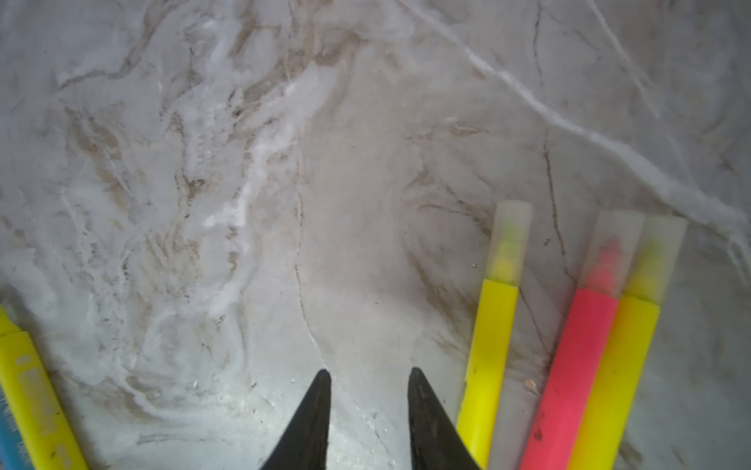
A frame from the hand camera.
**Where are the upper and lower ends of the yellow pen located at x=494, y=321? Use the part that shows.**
x=515, y=200 and x=470, y=462

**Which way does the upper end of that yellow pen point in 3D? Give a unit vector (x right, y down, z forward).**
[0.25, -0.96, 0.15]

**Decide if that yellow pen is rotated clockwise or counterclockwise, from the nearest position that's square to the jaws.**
CW

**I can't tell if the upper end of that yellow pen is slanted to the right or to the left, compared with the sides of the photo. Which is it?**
right

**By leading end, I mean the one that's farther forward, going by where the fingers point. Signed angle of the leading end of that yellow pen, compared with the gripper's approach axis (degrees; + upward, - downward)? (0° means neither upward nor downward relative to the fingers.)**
54

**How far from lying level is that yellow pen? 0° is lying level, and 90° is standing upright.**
8 degrees

